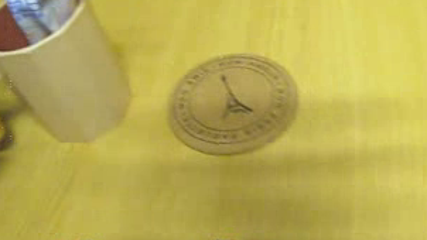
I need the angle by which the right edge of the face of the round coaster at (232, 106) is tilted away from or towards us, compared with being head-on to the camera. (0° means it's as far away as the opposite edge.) Towards by 14 degrees
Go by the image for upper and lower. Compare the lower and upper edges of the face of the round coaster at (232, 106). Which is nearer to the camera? Lower
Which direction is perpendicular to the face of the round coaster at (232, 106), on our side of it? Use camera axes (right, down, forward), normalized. [-0.22, -0.60, -0.77]
